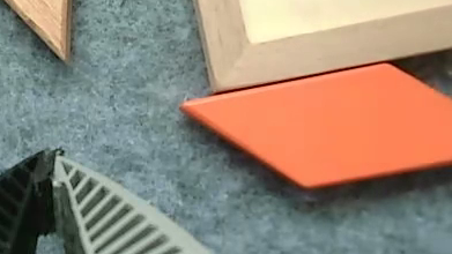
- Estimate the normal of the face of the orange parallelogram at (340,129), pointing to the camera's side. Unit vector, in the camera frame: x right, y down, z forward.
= [0.11, -0.03, -0.99]
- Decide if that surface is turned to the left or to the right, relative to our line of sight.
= To the right
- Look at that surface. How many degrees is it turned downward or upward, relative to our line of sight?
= Upward by 2°
